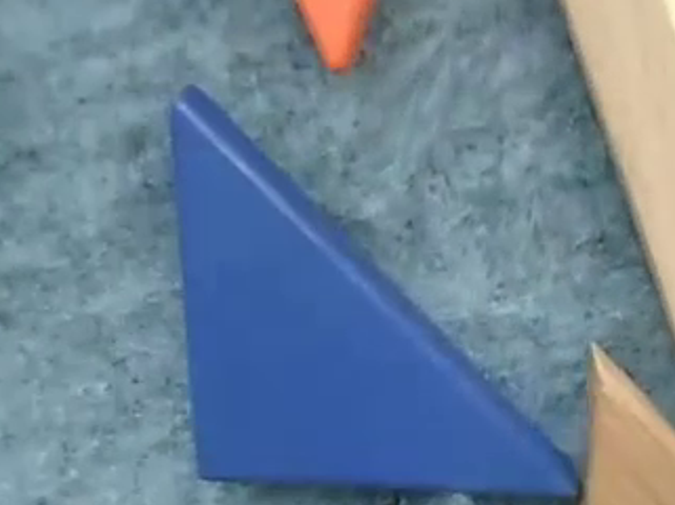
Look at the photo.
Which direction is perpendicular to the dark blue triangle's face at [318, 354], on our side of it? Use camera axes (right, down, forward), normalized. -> (-0.17, 0.17, -0.97)
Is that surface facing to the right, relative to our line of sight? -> no
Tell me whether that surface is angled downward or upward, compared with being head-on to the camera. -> downward
